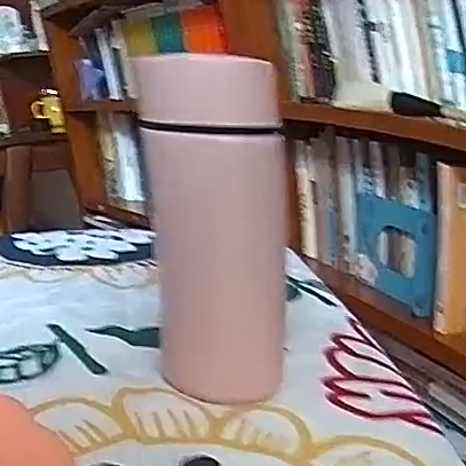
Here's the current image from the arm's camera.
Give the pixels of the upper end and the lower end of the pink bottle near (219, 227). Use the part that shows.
(196, 54) and (223, 402)
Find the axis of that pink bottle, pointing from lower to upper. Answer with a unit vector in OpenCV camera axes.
(0.00, -0.97, -0.26)
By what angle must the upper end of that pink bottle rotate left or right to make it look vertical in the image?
Turn it 5 degrees right
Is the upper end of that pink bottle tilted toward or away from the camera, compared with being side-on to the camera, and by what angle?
15 degrees toward
